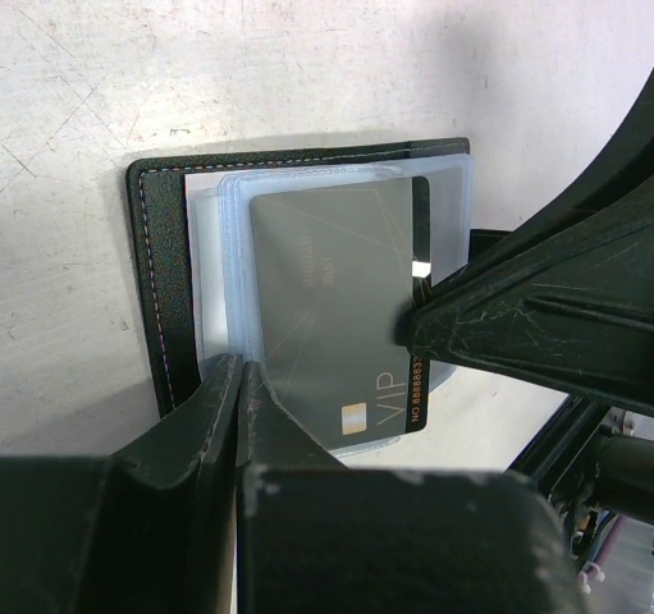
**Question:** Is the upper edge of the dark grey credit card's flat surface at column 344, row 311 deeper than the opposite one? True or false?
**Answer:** false

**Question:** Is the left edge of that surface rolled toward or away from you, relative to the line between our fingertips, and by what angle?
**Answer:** toward by 19 degrees

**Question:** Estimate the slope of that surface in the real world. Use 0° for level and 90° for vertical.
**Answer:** 24 degrees

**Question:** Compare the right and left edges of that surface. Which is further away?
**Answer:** right

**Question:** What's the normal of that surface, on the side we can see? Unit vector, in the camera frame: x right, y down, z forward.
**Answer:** (0.43, 0.23, -0.87)

